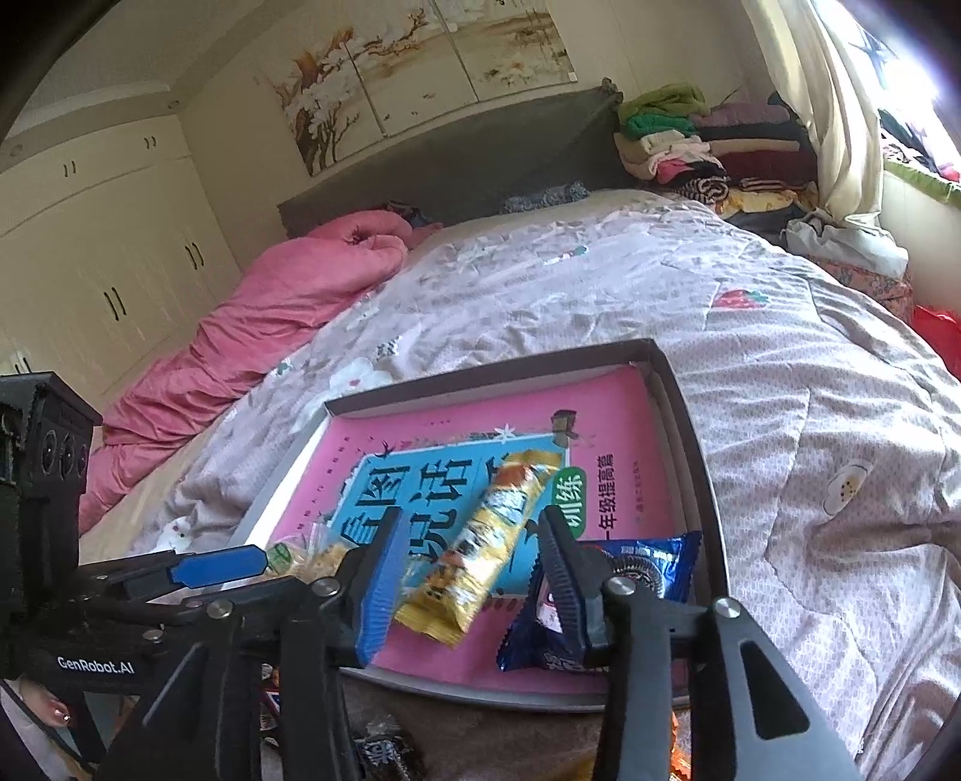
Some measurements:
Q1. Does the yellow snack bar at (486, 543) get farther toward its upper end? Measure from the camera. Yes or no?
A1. yes

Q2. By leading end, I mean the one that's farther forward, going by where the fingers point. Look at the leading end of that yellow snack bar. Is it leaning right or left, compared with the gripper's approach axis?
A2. right

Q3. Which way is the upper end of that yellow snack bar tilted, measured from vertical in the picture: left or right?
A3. right

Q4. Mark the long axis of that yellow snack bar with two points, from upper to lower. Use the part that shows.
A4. (540, 442) and (428, 642)

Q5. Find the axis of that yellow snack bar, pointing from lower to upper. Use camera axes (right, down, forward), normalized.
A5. [0.46, -0.64, 0.62]

